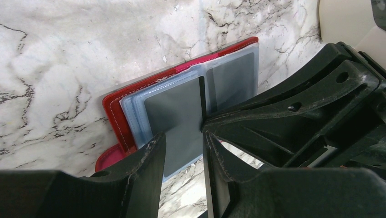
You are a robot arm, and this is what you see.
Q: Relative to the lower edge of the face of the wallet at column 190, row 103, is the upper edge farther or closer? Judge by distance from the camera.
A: closer
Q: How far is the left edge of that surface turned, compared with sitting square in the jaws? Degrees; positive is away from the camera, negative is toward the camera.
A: -37
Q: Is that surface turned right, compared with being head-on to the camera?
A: yes
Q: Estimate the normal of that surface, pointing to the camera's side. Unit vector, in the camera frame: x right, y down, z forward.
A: (0.60, 0.35, -0.72)
